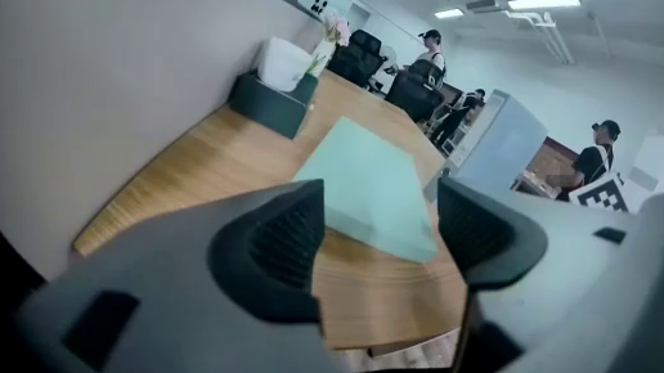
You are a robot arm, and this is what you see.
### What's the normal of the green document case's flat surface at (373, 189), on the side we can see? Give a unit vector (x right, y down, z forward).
(0.43, -0.65, -0.63)

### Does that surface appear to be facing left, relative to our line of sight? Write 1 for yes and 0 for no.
0

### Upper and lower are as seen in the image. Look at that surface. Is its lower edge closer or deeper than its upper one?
Closer

